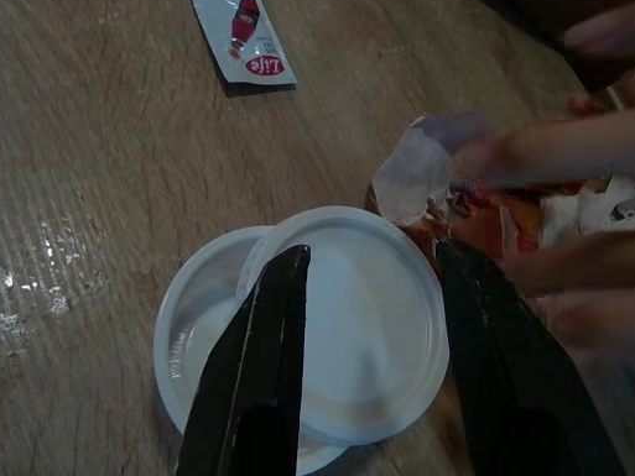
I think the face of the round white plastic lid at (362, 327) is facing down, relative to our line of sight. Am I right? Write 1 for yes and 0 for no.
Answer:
0
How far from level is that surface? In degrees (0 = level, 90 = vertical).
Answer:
4°.
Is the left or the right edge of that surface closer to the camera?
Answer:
The left edge.
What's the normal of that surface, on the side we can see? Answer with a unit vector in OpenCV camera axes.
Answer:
(0.41, -0.35, -0.84)
